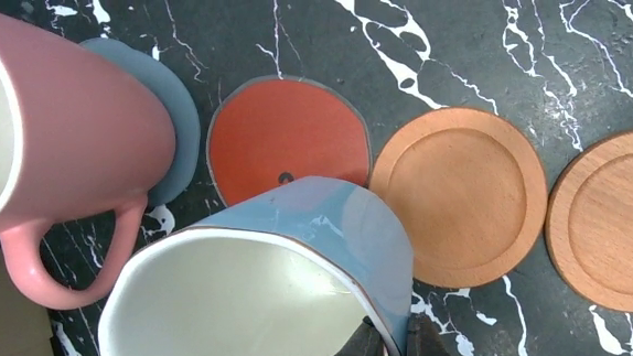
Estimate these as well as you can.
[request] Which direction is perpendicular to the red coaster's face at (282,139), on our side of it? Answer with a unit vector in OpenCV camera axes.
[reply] [-0.31, 0.02, -0.95]
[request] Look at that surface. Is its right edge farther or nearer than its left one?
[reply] nearer
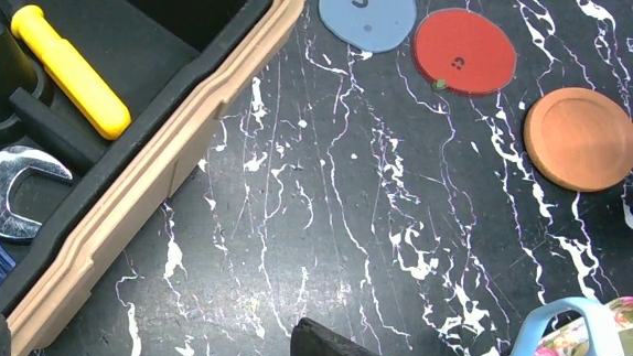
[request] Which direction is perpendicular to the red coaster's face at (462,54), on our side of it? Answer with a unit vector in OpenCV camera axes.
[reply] [0.33, -0.38, -0.86]
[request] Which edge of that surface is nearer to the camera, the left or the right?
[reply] left
